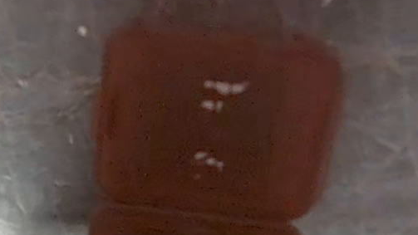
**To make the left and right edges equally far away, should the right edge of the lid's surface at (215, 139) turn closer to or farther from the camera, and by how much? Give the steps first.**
Normal (right, down, forward): x=0.11, y=0.23, z=-0.97
Result: Turn it 7° closer to the camera.

